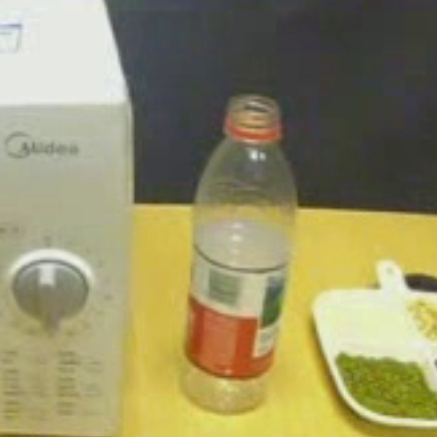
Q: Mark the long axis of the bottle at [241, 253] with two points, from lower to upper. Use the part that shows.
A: [221, 412] and [248, 94]
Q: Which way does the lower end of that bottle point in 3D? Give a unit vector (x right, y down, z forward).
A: (-0.07, 0.95, 0.31)
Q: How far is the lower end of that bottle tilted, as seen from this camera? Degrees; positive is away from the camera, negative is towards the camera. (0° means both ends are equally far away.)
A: 22
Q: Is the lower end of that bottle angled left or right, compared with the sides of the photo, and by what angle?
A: Left by 5 degrees
